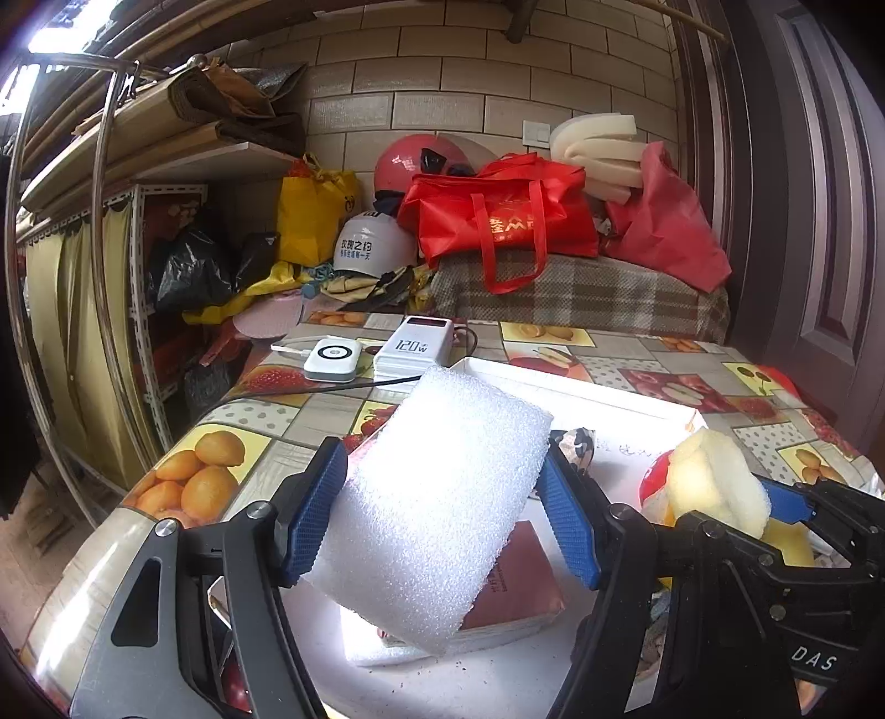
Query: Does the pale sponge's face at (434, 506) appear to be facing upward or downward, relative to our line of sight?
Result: up
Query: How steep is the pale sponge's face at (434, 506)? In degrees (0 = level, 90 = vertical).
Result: 32 degrees
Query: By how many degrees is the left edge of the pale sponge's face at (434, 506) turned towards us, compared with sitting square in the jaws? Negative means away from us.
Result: -1
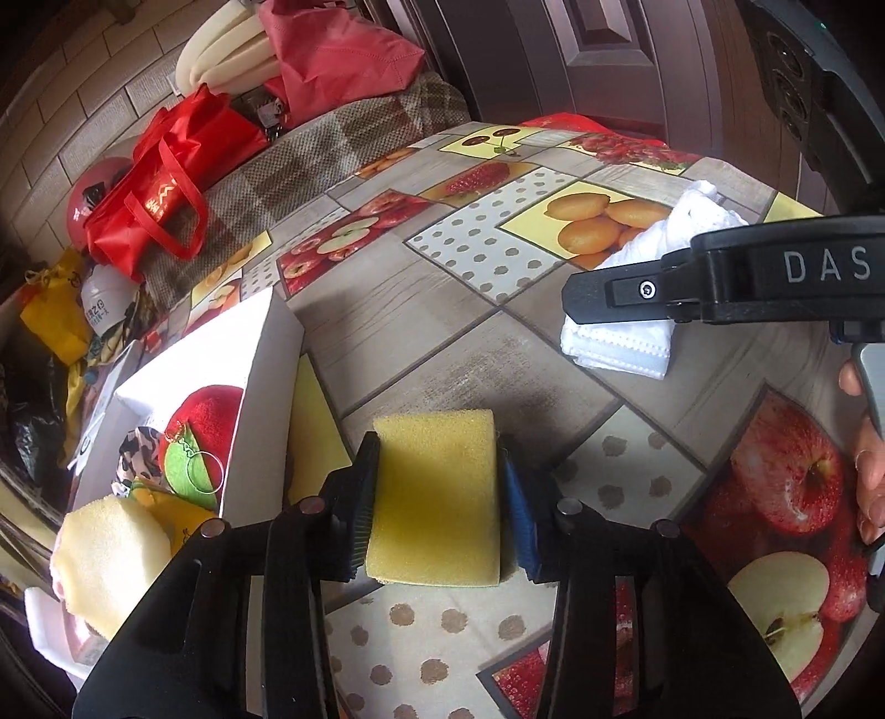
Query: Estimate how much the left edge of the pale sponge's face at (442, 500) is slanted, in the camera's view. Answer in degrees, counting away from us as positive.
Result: 8
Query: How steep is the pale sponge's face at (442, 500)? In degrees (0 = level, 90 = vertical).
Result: 16 degrees
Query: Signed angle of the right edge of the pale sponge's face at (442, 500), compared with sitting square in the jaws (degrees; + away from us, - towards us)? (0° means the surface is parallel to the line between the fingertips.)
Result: -9
